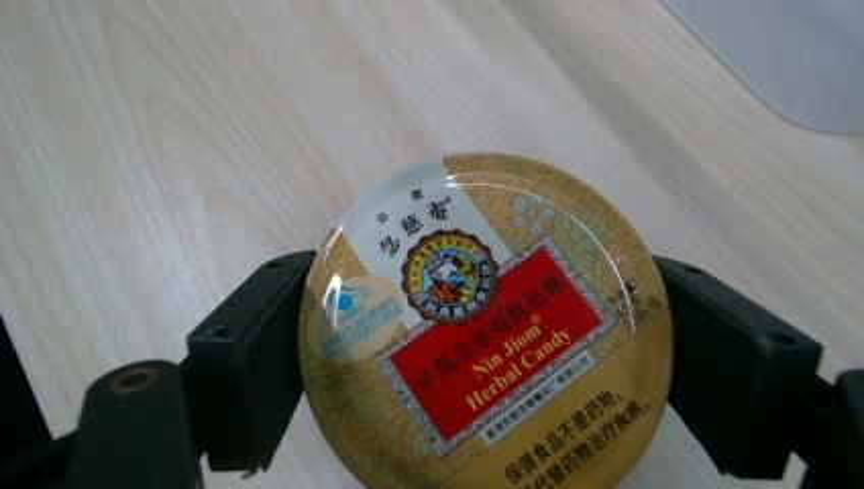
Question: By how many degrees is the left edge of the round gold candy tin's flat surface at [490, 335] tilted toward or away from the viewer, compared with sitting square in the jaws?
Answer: Away from the viewer by 1 degree.

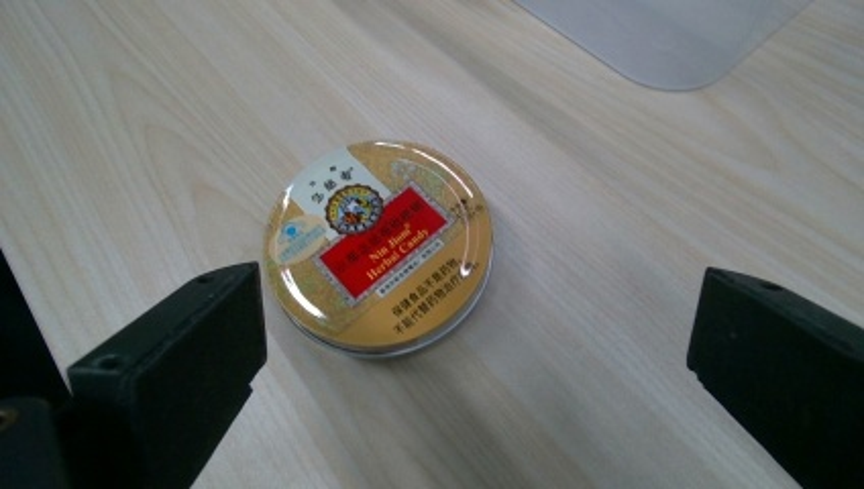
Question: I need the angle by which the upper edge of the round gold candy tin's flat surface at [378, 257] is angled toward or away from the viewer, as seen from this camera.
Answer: Away from the viewer by 24 degrees.

